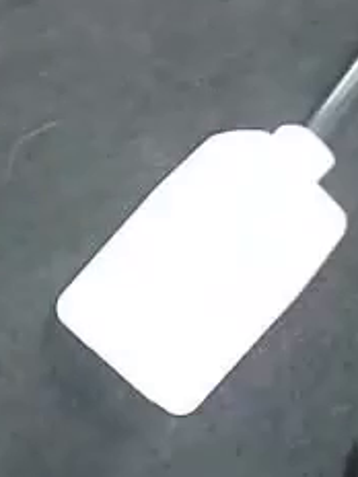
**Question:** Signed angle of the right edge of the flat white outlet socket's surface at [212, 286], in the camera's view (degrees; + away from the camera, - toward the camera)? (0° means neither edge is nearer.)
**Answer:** 22

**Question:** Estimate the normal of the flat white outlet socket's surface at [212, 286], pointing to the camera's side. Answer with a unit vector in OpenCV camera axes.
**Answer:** [0.34, 0.10, -0.94]

